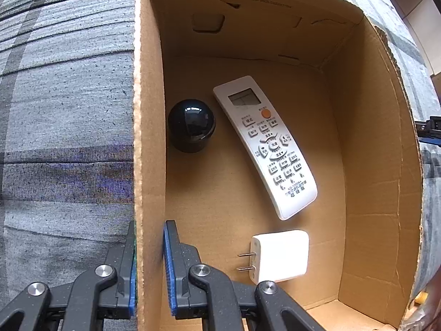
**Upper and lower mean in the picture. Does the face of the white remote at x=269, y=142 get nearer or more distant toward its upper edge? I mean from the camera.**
More distant.

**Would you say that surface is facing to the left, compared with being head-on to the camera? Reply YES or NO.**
NO

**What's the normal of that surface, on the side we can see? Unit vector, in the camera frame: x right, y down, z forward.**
[0.17, -0.26, -0.95]

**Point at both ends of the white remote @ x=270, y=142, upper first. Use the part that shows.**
x=230, y=77 and x=301, y=212

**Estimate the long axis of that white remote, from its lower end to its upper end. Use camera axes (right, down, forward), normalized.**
[-0.42, -0.89, 0.18]

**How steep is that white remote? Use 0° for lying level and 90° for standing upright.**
7 degrees.

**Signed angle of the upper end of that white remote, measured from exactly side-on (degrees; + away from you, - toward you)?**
11

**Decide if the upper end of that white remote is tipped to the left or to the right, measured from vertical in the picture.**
Left.

